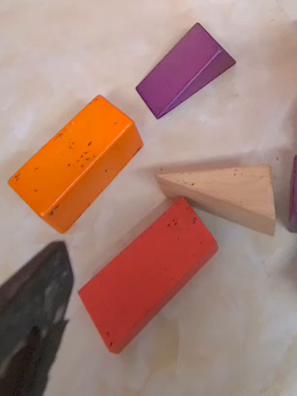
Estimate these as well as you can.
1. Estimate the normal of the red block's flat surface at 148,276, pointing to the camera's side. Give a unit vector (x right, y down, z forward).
x=-0.20, y=-0.29, z=-0.94
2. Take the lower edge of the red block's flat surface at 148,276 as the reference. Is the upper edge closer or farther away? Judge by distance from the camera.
farther away
